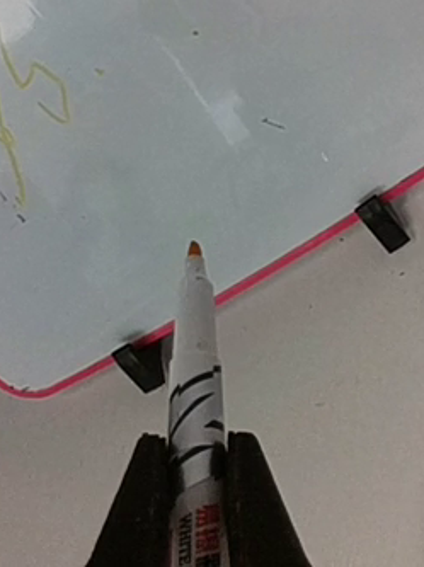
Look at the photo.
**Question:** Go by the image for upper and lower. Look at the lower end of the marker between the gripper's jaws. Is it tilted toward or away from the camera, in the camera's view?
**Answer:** Toward

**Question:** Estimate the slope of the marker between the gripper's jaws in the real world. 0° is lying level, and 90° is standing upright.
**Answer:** 22°

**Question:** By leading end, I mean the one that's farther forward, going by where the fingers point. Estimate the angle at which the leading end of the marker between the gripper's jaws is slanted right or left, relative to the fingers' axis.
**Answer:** 0°

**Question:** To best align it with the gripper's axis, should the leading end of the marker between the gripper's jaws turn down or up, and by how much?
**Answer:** Turn it down by 1°

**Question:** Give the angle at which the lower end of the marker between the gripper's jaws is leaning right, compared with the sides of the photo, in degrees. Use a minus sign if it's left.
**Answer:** 0

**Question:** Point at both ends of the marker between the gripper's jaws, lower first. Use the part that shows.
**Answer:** (195,566) and (197,242)

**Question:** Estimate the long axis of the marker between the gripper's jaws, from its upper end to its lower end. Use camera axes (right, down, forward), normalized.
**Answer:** [0.02, 0.64, -0.77]

